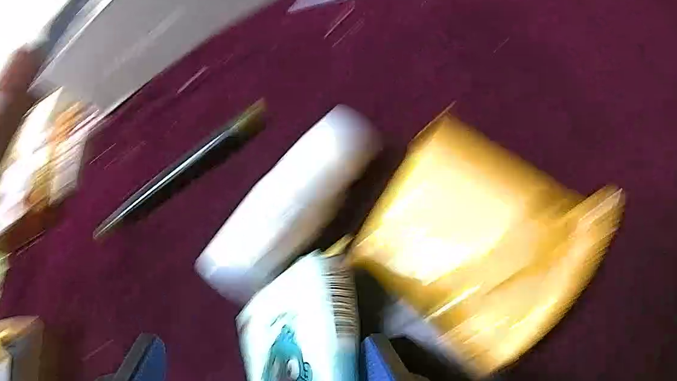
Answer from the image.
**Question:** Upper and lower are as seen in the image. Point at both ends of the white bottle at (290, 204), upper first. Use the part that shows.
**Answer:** (364, 117) and (216, 291)

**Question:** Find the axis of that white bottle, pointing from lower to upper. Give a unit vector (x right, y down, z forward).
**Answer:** [0.64, -0.76, 0.14]

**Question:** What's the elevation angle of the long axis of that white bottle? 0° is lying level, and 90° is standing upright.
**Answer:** 4°

